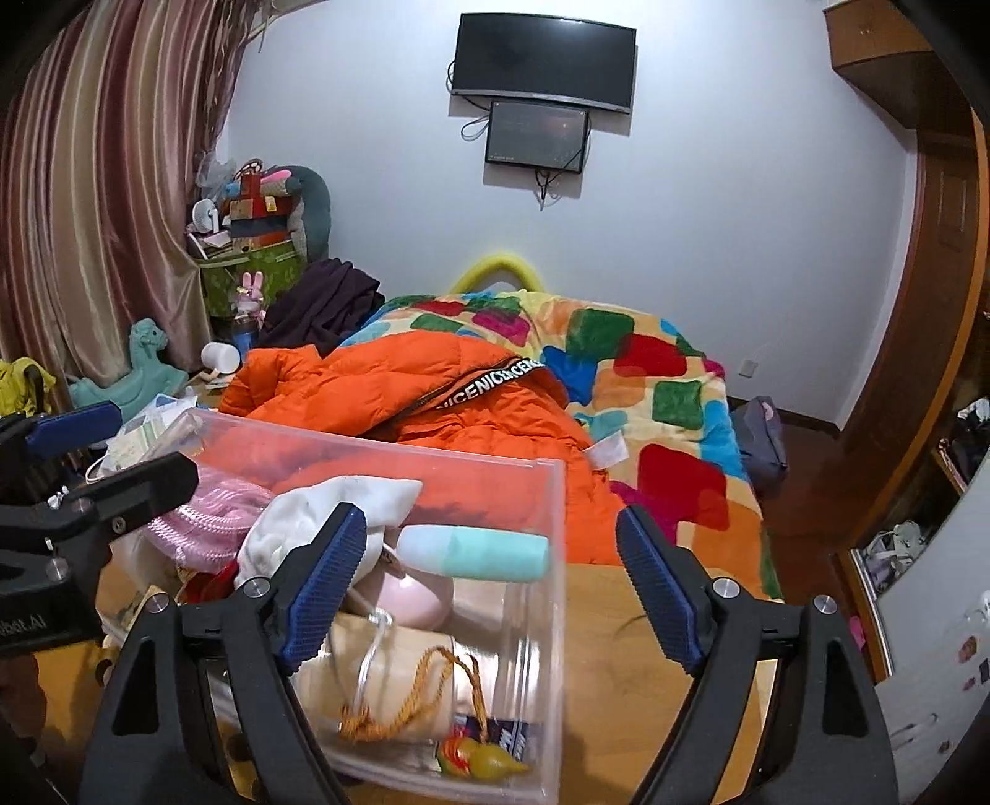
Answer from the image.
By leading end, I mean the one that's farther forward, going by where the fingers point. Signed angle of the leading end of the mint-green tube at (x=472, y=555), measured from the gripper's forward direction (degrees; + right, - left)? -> -75
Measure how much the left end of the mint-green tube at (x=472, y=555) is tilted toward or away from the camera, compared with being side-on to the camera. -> away by 15 degrees
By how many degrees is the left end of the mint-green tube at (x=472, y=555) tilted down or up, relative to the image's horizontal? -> up by 9 degrees
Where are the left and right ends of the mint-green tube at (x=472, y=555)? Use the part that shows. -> (x=396, y=541) and (x=548, y=564)
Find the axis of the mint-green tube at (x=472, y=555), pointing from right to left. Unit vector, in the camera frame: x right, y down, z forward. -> [-0.97, -0.05, 0.23]
